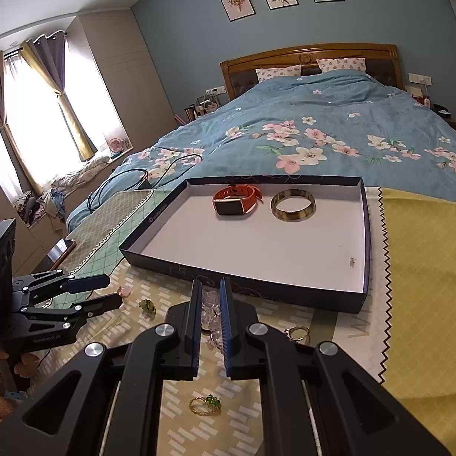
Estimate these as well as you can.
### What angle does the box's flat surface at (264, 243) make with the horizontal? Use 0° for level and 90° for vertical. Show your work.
Normal (right, down, forward): x=-0.26, y=-0.75, z=-0.61
Up: x=-0.25, y=-0.76, z=-0.60
Result: 1°

